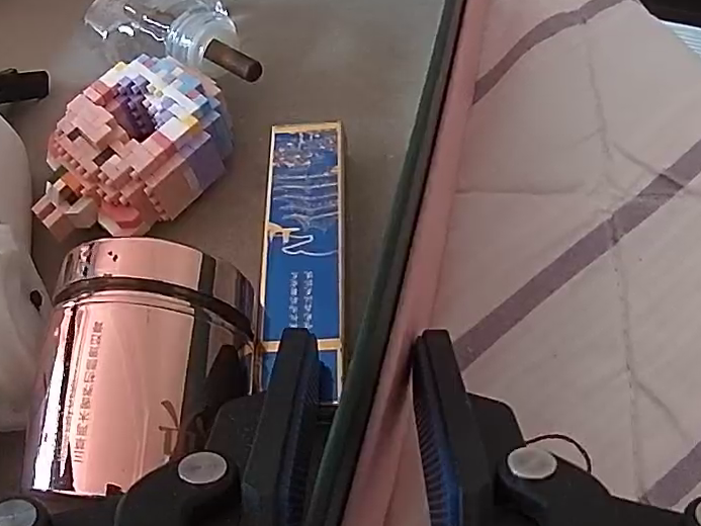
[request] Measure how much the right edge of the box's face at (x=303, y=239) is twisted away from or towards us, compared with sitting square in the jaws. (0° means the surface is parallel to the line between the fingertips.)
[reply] towards by 3°
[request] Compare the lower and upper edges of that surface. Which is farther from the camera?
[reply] upper
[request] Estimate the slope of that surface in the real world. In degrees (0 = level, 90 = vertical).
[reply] 3°
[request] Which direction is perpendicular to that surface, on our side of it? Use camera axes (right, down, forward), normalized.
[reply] x=-0.06, y=-0.49, z=-0.87
